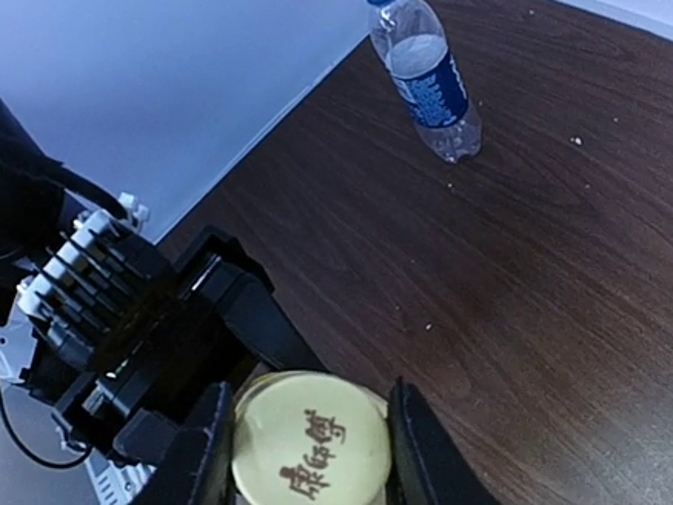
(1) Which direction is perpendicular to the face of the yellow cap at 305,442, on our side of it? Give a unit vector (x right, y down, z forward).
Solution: (0.07, -0.55, -0.83)
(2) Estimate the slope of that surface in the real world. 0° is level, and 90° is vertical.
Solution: 29 degrees
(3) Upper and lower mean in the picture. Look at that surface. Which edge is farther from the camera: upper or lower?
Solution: upper
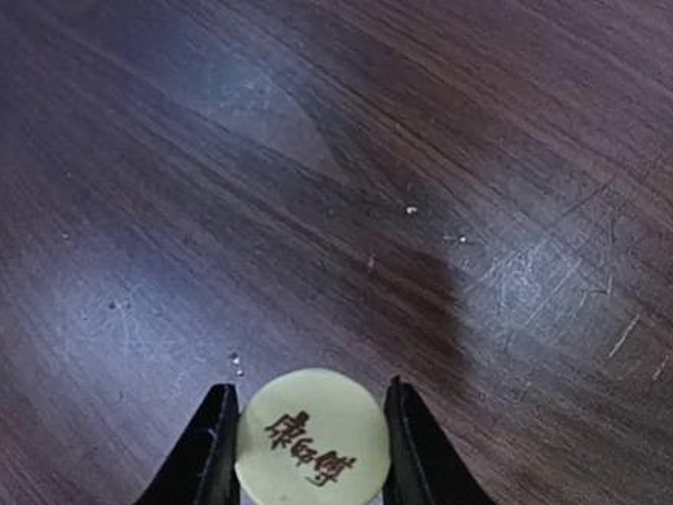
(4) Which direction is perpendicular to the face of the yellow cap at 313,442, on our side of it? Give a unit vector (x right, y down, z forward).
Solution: (-0.02, -0.48, -0.88)
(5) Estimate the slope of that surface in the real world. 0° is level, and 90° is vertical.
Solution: 26 degrees
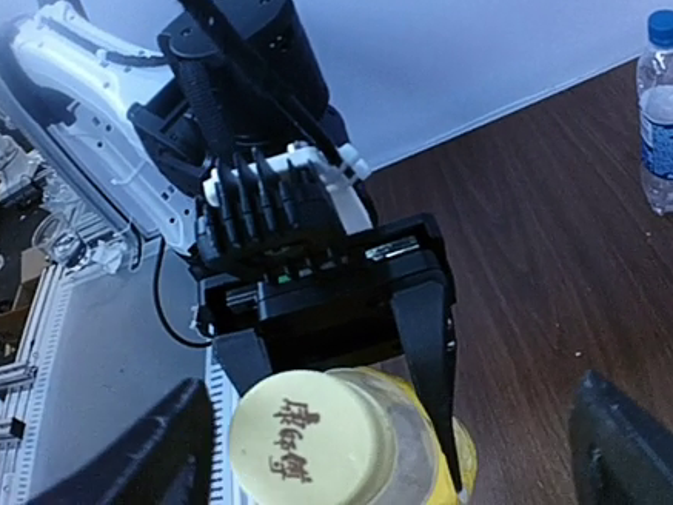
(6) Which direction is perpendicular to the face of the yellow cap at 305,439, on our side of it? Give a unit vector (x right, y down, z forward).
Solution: (-0.33, -0.50, -0.80)
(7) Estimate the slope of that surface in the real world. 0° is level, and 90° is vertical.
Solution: 8 degrees
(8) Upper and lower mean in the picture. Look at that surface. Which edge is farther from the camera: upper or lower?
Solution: upper
